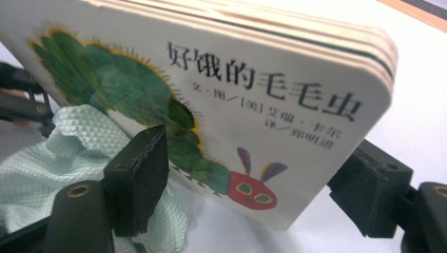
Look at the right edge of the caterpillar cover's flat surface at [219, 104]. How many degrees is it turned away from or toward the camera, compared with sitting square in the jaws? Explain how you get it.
Normal (right, down, forward): x=-0.46, y=0.70, z=-0.55
Line between the fingertips: x=1.00, y=0.01, z=0.01
Result: 28 degrees toward the camera
